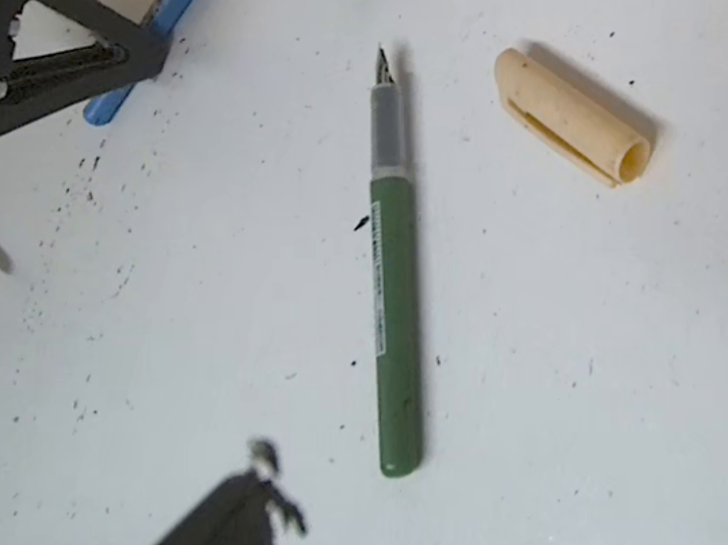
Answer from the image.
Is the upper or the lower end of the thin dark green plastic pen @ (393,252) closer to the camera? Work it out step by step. Ends: lower (403,476); upper (384,49)
Axis, upper to lower (right, down, forward): (0.07, 0.97, -0.25)
Result: the lower end
